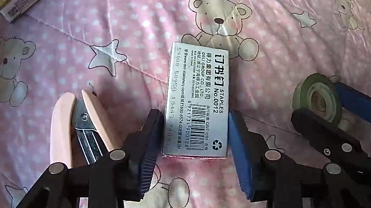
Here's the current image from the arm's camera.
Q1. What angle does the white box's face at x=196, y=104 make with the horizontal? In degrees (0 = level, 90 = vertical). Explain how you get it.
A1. Normal (right, down, forward): [0.13, -0.19, -0.97]
Up: [0.14, -0.17, -0.97]
Result: 1 degree

